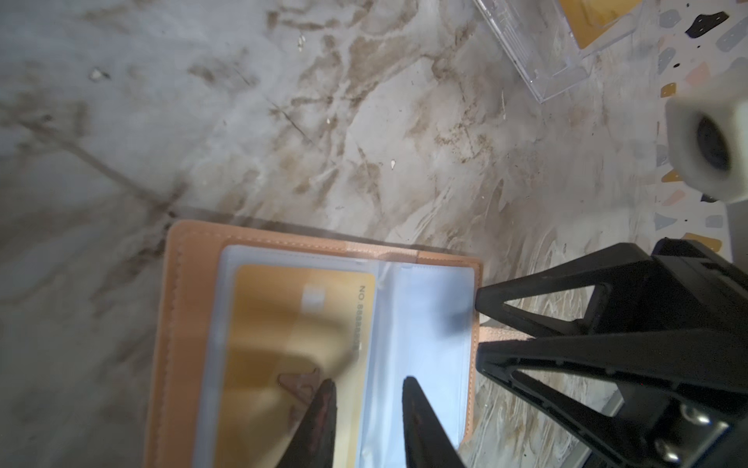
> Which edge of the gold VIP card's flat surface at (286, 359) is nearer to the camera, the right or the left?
Left
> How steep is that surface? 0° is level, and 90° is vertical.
2°
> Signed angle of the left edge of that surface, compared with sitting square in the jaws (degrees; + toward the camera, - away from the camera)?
33
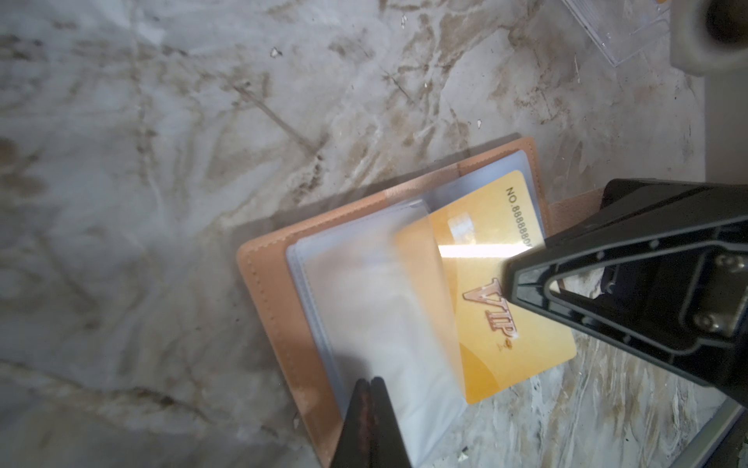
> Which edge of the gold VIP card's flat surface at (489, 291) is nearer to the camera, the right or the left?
Left
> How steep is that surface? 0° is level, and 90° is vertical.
24°
